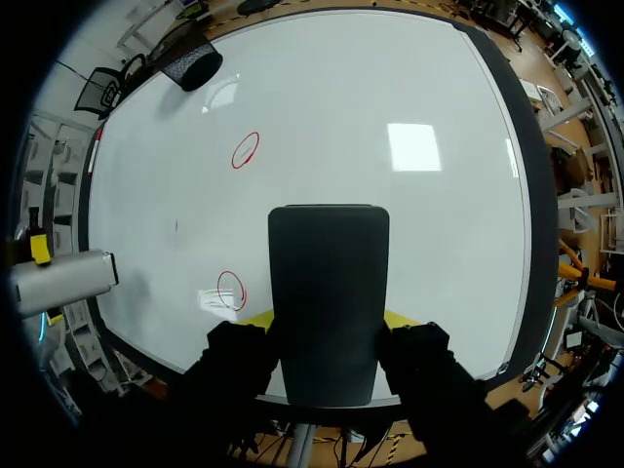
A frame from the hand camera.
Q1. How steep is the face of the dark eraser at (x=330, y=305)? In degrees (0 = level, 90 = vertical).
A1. 6°.

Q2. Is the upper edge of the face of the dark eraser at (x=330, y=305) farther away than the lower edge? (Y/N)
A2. N

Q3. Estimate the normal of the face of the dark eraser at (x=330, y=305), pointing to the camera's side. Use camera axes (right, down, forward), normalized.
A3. (-0.09, 0.08, -0.99)

